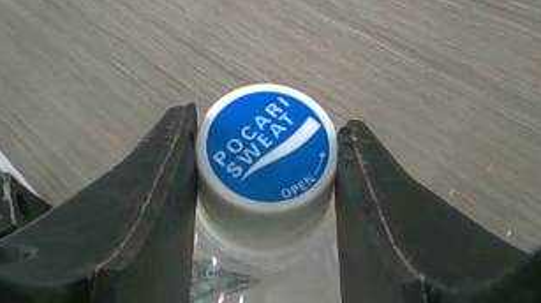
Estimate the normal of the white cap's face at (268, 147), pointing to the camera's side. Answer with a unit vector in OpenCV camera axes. [0.08, -0.44, -0.90]
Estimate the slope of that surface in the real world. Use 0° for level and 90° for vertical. 41 degrees
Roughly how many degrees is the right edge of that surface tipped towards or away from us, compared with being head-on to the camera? 5 degrees away
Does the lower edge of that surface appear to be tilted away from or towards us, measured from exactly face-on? towards
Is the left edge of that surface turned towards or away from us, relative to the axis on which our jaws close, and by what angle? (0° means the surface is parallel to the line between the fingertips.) 5 degrees towards
